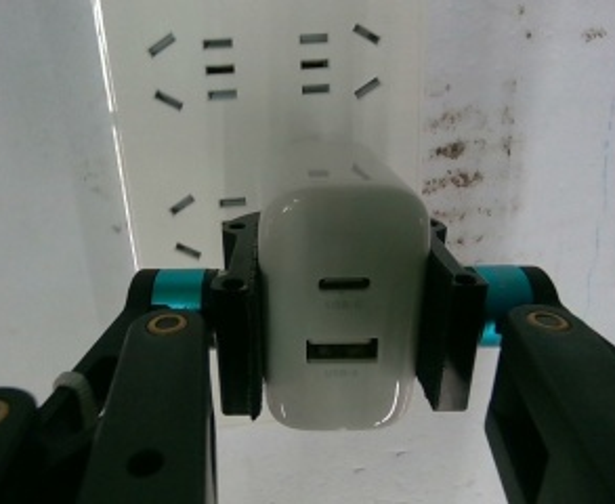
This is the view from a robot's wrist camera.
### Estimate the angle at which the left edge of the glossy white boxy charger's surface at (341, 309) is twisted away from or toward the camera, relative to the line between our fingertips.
0 deg

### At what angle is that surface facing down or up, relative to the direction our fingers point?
Down by 1 deg

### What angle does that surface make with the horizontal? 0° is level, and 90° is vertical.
5 deg

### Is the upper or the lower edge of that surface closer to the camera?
Upper

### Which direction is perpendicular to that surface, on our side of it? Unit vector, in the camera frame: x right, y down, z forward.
x=0.06, y=0.32, z=-0.95

